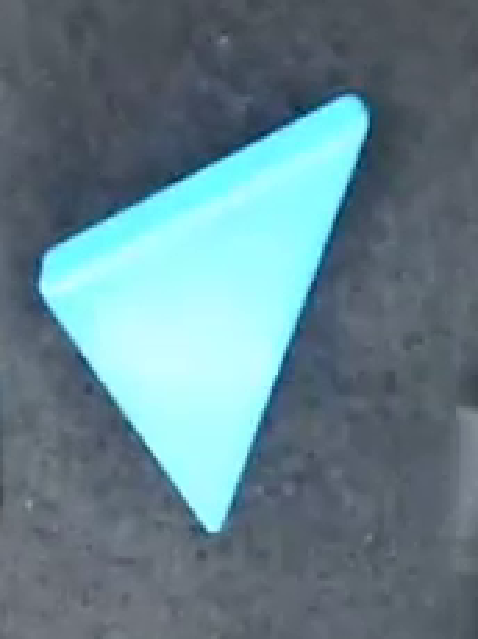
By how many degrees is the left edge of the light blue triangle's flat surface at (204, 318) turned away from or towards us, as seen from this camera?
Towards by 1°.
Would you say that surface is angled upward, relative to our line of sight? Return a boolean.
False
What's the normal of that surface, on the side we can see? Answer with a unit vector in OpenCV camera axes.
(0.03, 0.45, -0.89)
